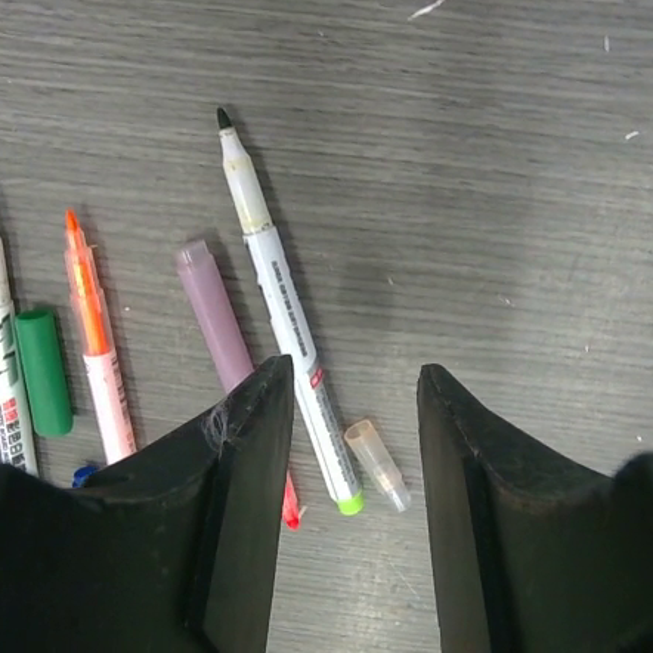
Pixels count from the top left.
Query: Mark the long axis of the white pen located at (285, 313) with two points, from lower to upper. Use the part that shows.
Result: (352, 514) and (219, 108)
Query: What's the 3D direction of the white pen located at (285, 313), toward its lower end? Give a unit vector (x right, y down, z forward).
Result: (0.28, 0.90, 0.33)
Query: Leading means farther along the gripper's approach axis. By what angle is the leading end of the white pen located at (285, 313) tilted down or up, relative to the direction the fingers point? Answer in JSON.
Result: {"direction": "up", "degrees": 58}
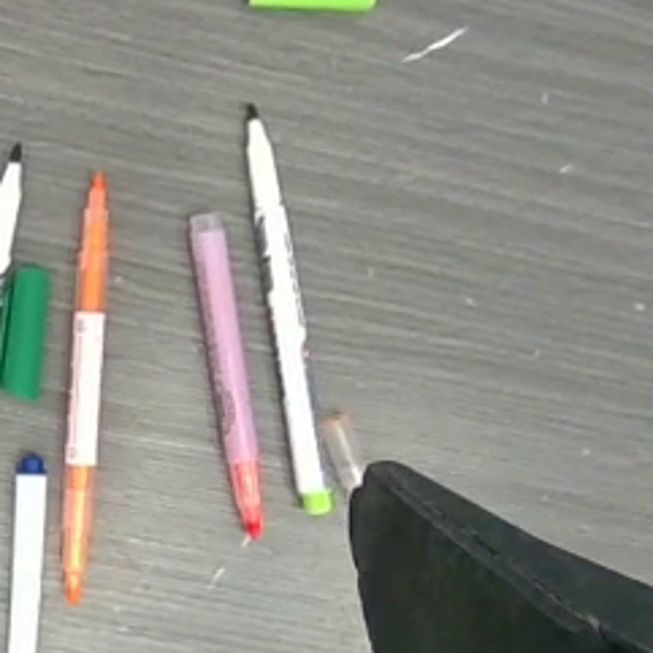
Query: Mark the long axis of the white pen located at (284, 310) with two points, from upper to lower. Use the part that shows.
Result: (253, 105) and (314, 514)
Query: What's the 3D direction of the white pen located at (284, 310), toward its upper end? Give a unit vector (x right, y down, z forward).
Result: (-0.15, -0.99, -0.01)
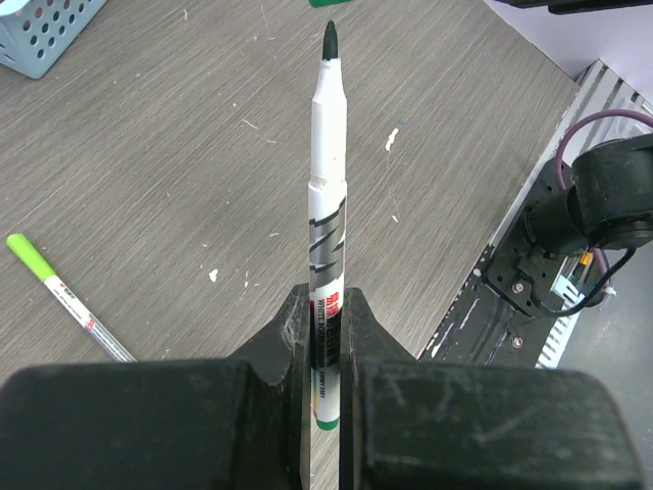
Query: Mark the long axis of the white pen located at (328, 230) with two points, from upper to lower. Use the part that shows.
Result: (331, 21) and (325, 430)
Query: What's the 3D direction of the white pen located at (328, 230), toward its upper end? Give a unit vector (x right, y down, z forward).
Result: (0.01, -0.88, -0.48)
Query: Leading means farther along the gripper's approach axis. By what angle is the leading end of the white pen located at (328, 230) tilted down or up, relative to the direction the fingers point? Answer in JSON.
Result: {"direction": "up", "degrees": 69}
